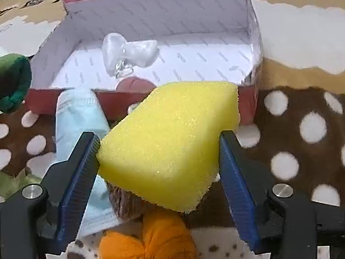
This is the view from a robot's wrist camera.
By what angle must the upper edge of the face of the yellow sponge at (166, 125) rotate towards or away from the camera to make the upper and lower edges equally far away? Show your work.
Normal (right, down, forward): [-0.17, -0.75, -0.64]
Result: turn it towards the camera by 51 degrees
